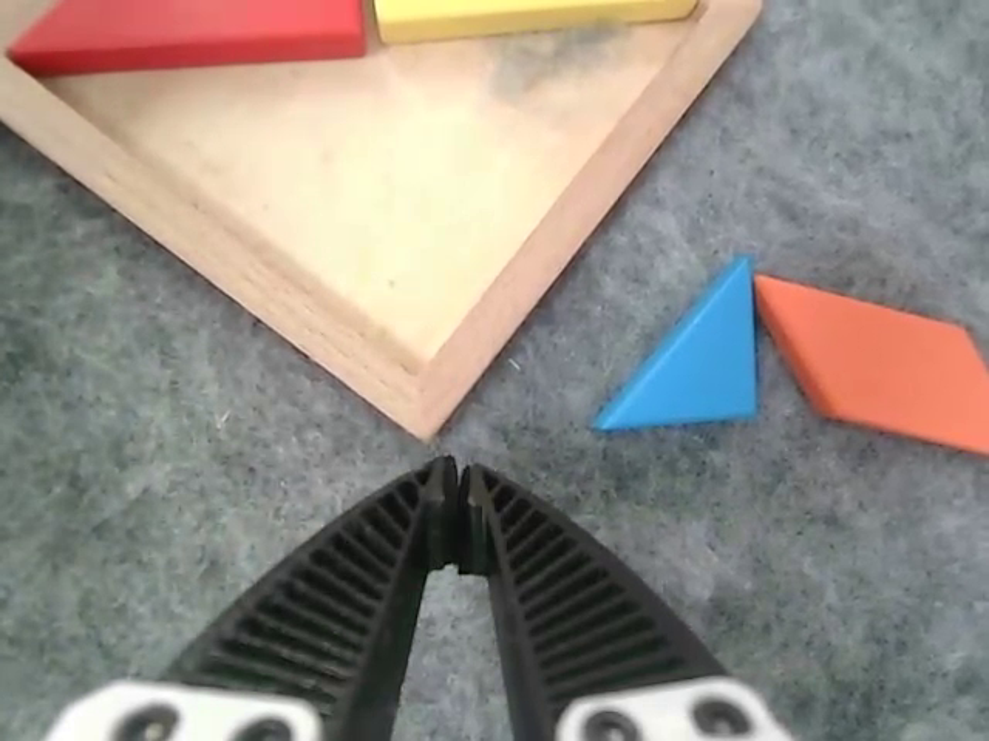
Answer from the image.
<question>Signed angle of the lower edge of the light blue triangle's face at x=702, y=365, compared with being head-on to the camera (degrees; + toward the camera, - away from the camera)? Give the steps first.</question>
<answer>Normal (right, down, forward): [0.04, -0.06, -1.00]
Result: 4</answer>
